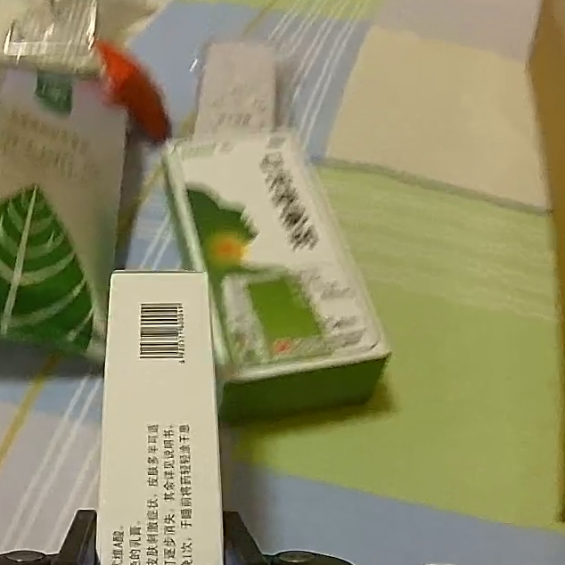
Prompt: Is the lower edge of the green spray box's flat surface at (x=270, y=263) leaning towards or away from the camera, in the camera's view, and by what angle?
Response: Towards by 40°

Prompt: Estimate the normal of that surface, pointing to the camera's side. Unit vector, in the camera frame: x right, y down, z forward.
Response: [0.09, -0.62, -0.78]

